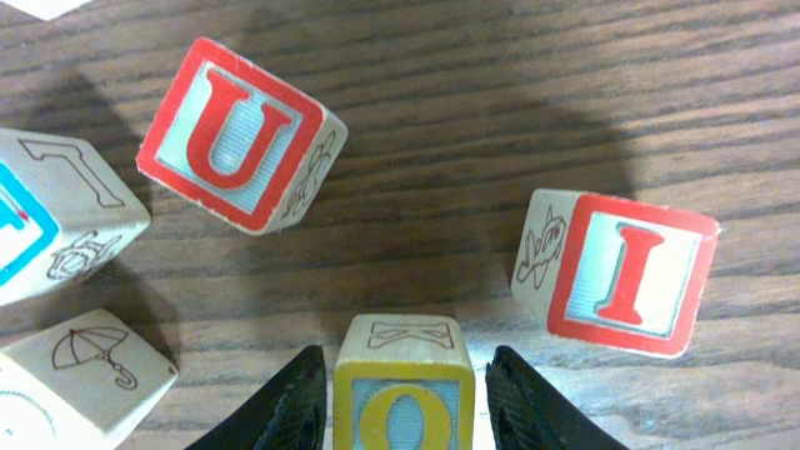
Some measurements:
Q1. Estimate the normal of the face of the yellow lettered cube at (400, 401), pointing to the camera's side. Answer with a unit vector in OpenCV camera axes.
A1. x=-0.02, y=0.09, z=-1.00

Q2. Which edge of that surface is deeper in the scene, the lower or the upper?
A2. The lower edge

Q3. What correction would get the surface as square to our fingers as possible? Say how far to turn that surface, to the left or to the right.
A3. Turn it to the right by 1°

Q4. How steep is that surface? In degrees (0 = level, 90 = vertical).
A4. 0°

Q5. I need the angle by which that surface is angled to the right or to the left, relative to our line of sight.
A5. To the left by 1°

